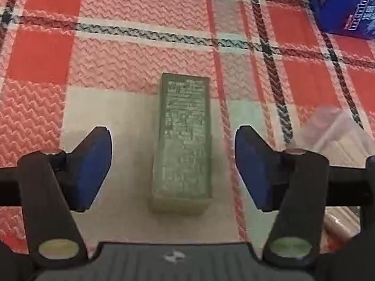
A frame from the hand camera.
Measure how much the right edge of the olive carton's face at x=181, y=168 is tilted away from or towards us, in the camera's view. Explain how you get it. Normal (right, down, forward): x=0.11, y=-0.32, z=-0.94
Result: away from us by 6°
